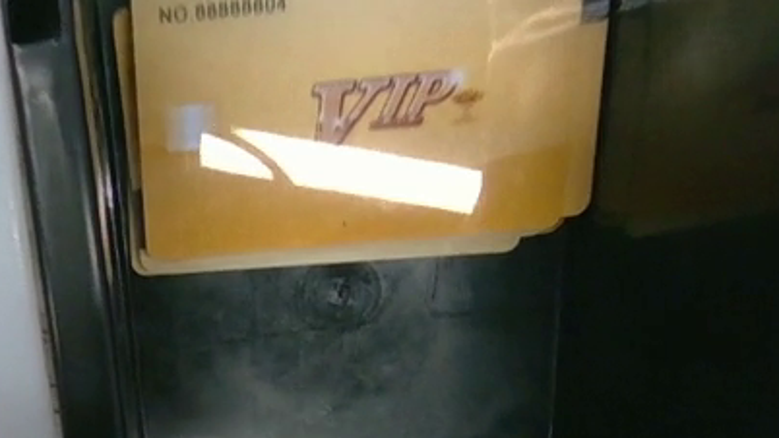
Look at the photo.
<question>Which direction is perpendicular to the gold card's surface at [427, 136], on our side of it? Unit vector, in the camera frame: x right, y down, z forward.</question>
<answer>x=0.35, y=0.09, z=-0.93</answer>
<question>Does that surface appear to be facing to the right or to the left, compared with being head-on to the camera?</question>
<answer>Right</answer>
